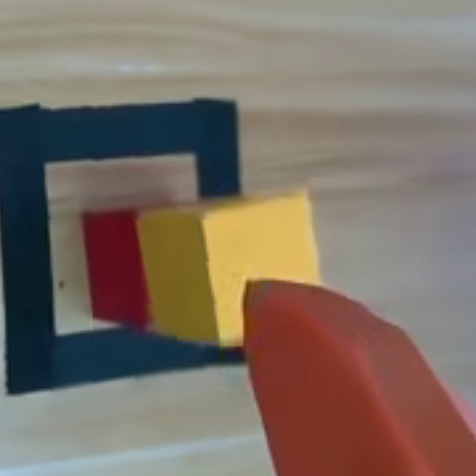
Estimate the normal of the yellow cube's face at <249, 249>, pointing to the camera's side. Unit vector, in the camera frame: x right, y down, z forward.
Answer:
[0.57, -0.01, -0.82]
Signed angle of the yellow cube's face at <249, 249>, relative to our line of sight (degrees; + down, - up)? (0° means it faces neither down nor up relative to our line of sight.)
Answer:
0
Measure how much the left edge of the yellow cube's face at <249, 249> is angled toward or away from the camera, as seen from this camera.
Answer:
toward by 35 deg
